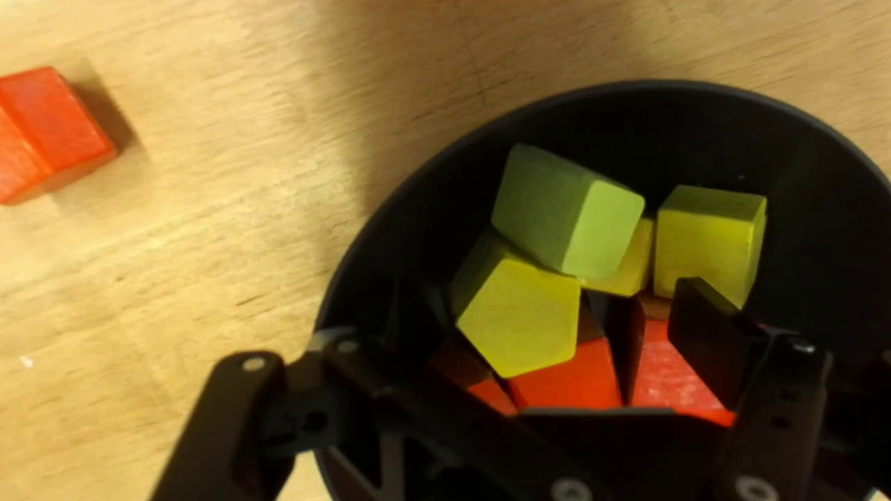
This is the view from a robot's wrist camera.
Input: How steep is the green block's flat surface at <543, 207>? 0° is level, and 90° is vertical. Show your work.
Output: Normal (right, down, forward): (-0.79, -0.02, -0.61)
Up: (0.03, 0.31, -0.95)
Result: 57°
